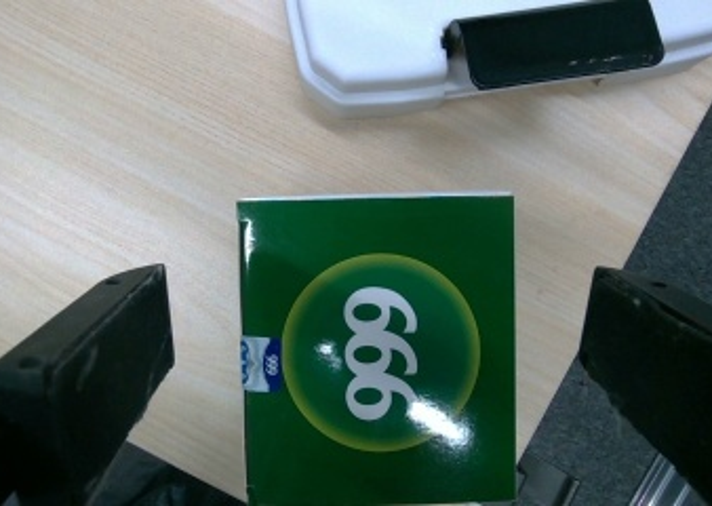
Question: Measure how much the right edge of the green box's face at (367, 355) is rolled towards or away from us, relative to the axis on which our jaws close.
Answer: Towards us by 1 degree.

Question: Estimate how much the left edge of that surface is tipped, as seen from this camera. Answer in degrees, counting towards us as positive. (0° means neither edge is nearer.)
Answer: 4

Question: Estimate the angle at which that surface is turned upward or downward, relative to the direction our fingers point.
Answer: Upward by 16 degrees.

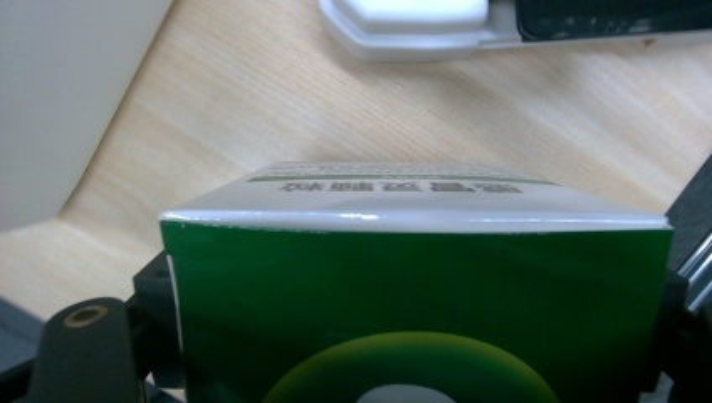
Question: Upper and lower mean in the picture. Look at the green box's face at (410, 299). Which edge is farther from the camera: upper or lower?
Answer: The lower edge.

